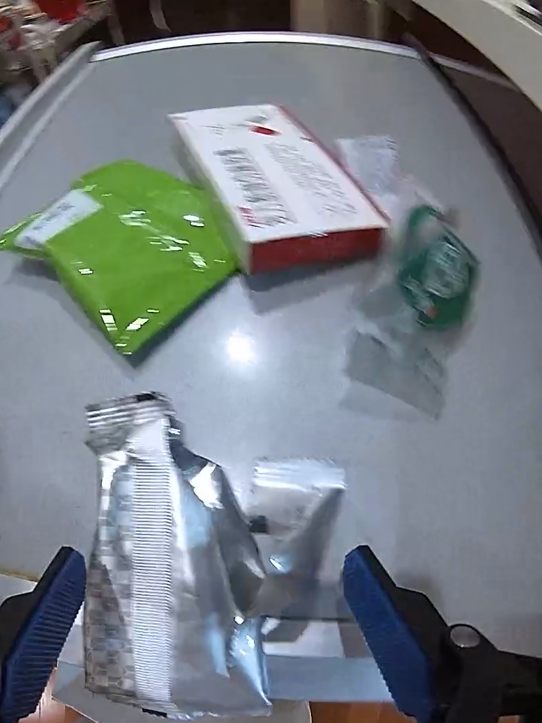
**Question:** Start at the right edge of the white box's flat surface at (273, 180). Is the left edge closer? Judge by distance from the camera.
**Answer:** Yes.

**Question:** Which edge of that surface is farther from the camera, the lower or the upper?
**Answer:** The upper edge.

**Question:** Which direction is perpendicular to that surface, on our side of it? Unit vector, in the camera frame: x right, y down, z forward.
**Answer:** x=0.11, y=-0.50, z=-0.86

